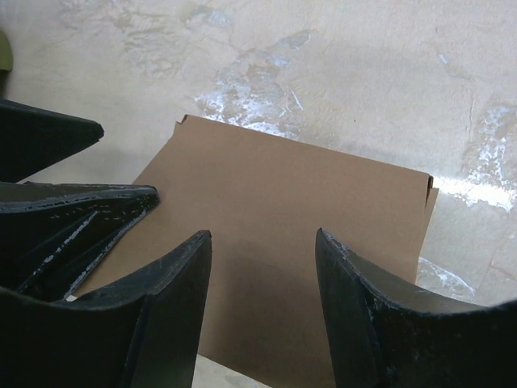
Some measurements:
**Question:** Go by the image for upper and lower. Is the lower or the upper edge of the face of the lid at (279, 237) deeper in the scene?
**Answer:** Upper

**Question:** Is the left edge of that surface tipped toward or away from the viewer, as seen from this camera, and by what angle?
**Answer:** Away by 1°

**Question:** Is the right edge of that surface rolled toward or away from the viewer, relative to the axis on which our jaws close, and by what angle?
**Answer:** Toward by 3°

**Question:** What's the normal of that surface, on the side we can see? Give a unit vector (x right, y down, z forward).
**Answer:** x=-0.07, y=-0.55, z=-0.84

